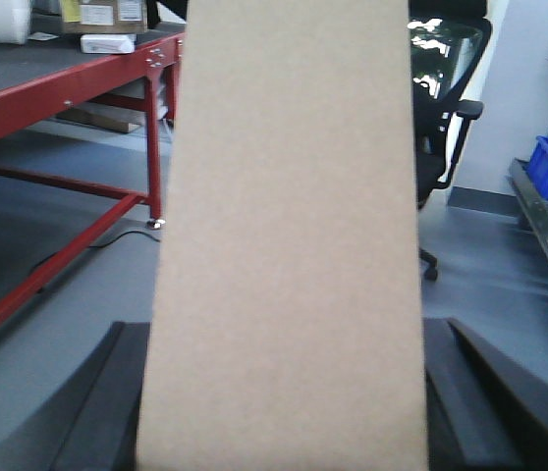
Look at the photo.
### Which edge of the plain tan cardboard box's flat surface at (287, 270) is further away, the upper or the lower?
Upper.

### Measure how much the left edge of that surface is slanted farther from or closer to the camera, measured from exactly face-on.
2° closer.

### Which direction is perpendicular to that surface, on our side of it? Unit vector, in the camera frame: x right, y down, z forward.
[0.00, -0.21, -0.98]

